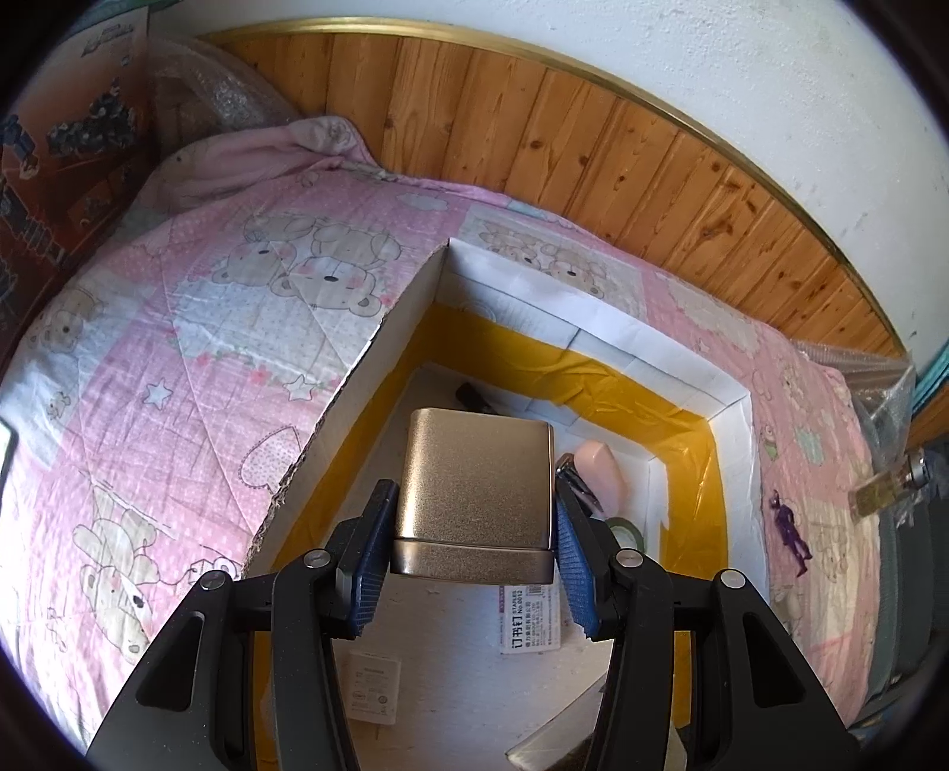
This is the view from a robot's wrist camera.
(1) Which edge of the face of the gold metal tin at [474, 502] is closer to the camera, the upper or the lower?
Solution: the lower edge
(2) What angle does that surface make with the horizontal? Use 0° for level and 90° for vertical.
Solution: 12 degrees
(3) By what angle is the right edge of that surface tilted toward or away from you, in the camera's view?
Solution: 4 degrees away from me
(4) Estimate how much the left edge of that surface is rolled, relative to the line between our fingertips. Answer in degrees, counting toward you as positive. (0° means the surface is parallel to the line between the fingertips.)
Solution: 2
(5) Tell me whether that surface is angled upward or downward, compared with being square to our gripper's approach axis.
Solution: upward
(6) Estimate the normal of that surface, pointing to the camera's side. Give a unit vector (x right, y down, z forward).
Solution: [0.06, -0.47, -0.88]
